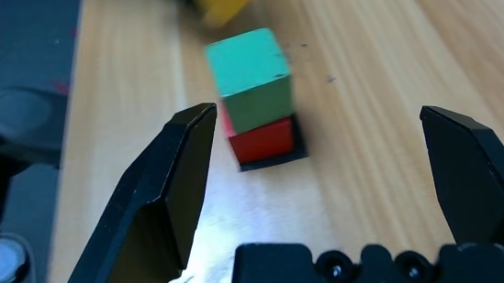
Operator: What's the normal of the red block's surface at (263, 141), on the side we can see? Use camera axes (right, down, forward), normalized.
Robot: x=0.20, y=0.82, z=-0.53
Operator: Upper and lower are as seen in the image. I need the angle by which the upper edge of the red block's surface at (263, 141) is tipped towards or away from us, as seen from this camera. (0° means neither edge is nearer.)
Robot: 58° towards
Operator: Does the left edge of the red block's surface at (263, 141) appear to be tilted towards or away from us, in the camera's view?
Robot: towards
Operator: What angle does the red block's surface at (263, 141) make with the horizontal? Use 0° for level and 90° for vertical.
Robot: 88°
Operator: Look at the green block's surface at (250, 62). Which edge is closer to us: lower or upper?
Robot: lower
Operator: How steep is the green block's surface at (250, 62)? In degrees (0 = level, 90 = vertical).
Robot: 2°
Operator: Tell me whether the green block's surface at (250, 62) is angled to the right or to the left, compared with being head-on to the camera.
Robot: left
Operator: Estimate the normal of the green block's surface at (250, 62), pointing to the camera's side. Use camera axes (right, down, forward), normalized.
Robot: x=-0.17, y=-0.49, z=-0.85
